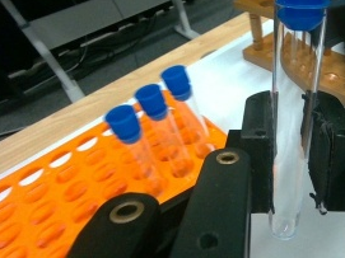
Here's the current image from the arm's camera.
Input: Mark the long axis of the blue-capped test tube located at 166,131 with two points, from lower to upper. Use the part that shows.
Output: 185,176 and 146,85
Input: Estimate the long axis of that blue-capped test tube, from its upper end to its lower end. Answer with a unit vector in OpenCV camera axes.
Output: [0.28, 0.71, 0.65]
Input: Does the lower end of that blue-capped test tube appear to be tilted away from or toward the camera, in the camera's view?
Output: Away from the camera
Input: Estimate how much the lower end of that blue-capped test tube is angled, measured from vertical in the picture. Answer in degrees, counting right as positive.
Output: 23
